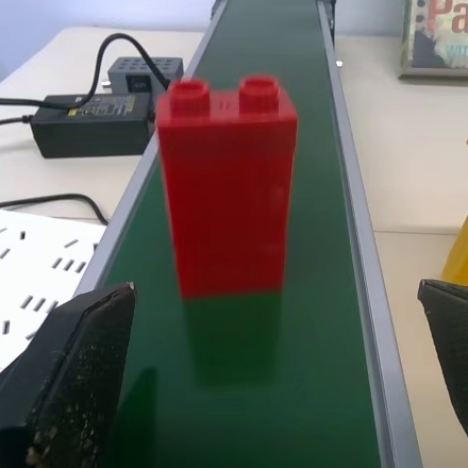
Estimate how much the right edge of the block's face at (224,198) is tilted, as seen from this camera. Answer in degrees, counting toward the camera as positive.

-5

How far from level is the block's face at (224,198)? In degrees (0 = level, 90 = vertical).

88°

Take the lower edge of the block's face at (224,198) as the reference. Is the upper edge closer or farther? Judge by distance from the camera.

Closer

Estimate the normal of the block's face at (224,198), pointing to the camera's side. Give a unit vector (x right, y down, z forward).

[0.08, 0.62, -0.78]

